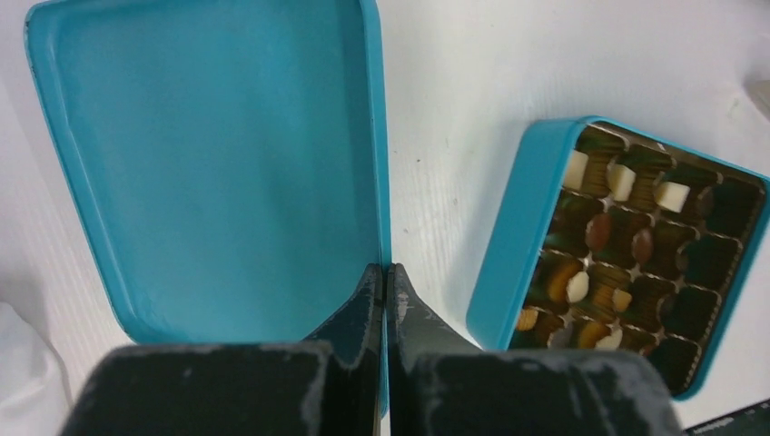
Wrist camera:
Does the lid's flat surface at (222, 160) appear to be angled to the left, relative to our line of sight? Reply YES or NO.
YES

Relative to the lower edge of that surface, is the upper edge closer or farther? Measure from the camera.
closer

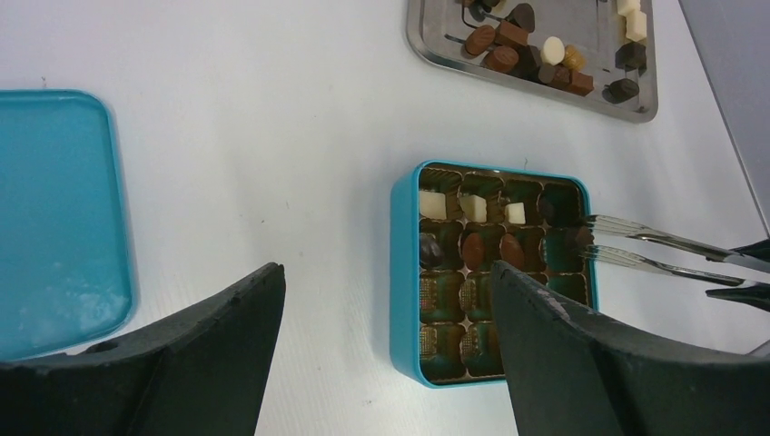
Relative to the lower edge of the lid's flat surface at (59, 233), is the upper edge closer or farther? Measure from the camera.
farther

